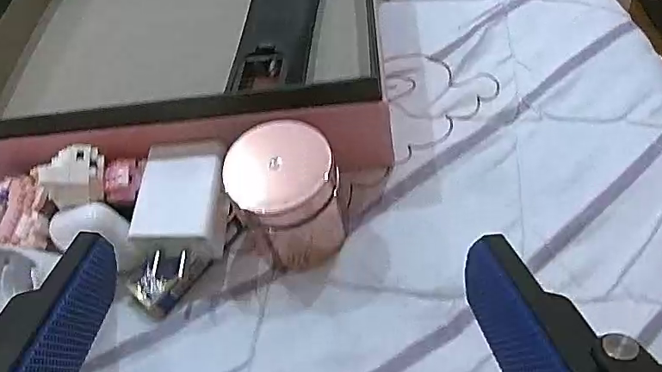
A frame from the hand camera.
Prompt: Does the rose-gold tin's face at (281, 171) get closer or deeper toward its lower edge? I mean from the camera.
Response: Closer

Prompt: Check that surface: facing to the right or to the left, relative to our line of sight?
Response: Left

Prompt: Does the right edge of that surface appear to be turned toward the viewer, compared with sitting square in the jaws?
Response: Yep

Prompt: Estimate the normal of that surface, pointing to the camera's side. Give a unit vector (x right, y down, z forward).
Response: x=-0.11, y=-0.51, z=-0.85

